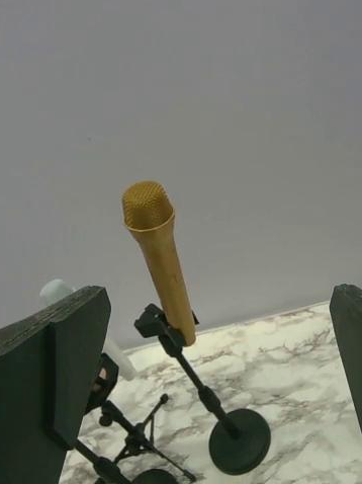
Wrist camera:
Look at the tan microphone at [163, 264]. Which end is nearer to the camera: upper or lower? upper
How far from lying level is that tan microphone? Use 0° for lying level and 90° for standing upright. 70 degrees
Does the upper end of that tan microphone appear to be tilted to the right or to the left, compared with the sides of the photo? left
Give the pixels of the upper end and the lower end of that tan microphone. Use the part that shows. [137, 182] and [189, 345]
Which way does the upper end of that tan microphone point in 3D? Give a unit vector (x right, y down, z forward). x=-0.18, y=-0.72, z=-0.67
